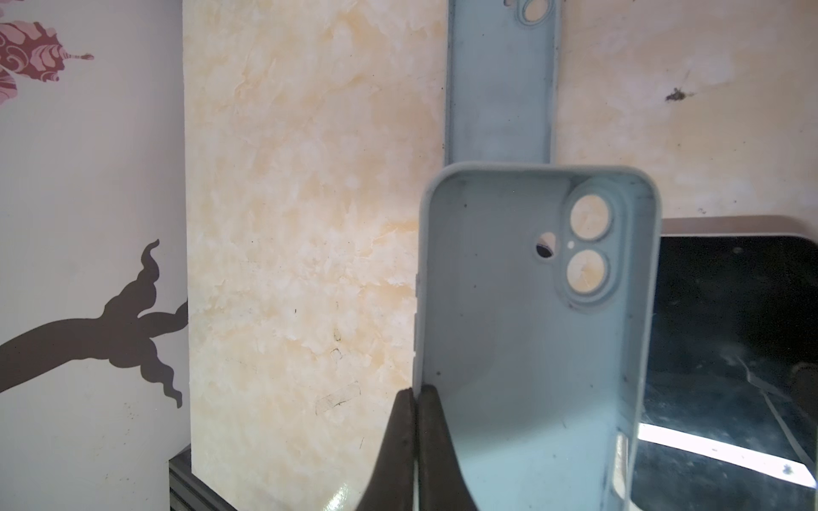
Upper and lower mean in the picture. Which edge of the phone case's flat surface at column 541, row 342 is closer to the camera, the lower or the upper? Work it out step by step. Normal (right, down, forward): (0.02, 0.16, -0.99)
Result: Upper
